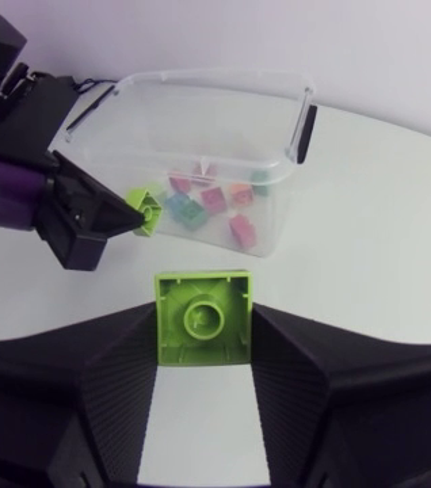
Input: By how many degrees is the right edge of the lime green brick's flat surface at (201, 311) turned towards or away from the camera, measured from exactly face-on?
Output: 0 deg
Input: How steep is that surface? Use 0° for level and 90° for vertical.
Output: 33 deg
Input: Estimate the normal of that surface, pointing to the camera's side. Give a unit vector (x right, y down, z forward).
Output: (0.05, -0.08, -1.00)
